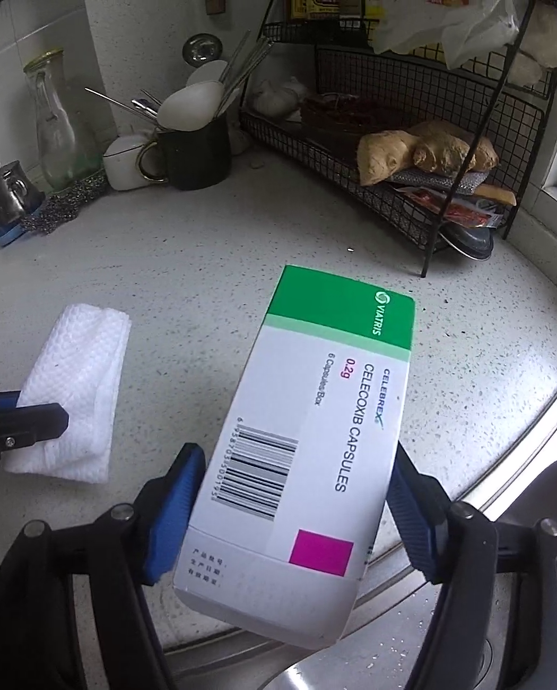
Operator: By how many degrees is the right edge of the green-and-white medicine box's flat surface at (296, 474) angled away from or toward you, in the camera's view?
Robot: Toward me by 1°
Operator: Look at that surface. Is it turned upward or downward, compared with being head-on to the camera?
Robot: Upward
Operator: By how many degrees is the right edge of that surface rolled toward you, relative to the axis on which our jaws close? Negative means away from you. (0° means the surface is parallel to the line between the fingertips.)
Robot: 1
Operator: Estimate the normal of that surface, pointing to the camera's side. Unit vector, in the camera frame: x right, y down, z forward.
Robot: (-0.06, -0.52, -0.85)
